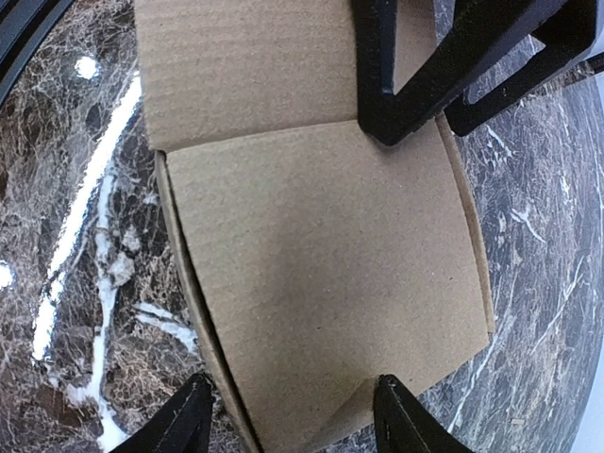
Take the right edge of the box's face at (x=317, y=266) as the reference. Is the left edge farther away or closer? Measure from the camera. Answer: Closer
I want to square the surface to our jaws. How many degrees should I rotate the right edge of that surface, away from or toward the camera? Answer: Turn it 23 degrees toward the camera
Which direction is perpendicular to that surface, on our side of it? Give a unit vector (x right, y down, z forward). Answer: [0.40, -0.05, -0.91]
